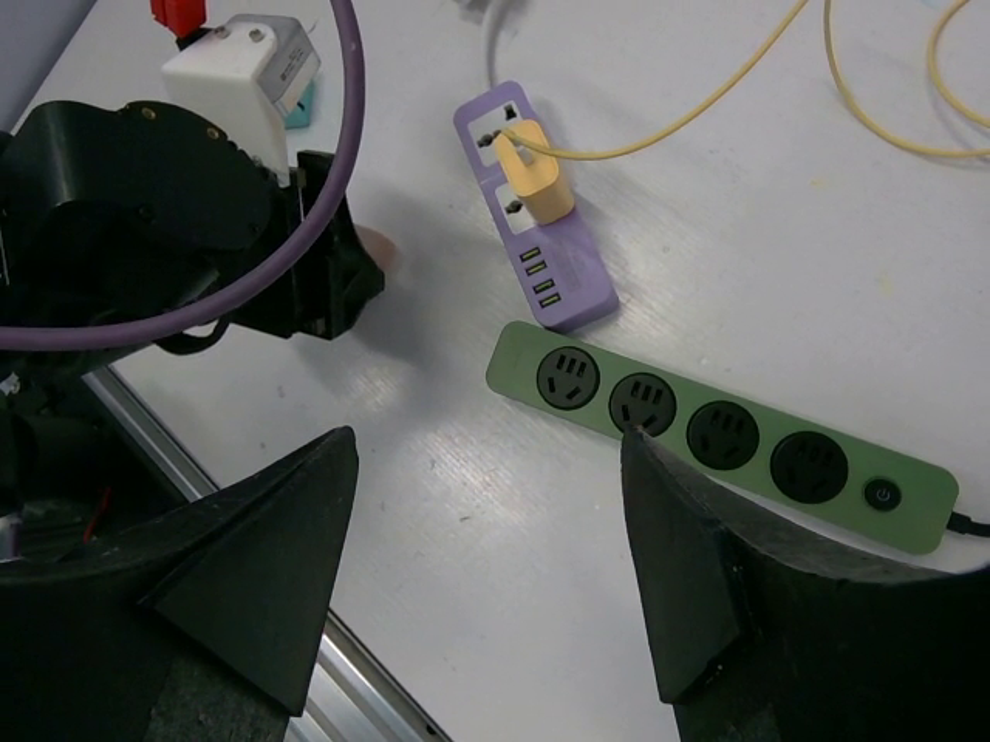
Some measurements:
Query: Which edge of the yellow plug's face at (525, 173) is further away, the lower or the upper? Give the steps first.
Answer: Normal (right, down, forward): x=-0.33, y=-0.10, z=-0.94
Result: Upper
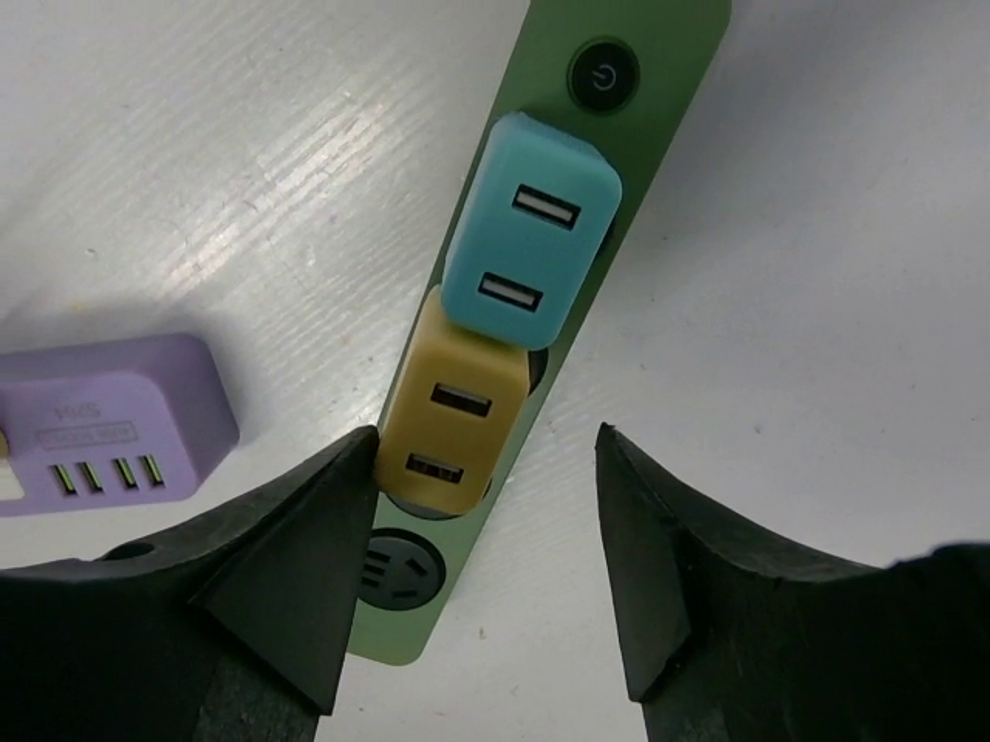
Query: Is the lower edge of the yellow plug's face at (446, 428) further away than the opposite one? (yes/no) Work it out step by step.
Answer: Normal (right, down, forward): x=-0.02, y=0.39, z=-0.92
Result: Yes
